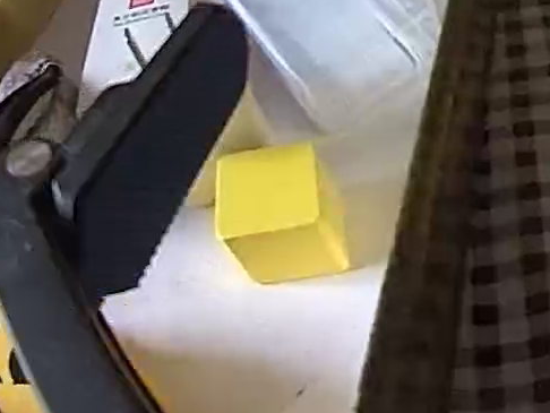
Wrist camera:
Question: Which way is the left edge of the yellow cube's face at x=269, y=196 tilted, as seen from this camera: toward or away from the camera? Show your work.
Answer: Normal (right, down, forward): [-0.35, -0.55, -0.76]
Result: away

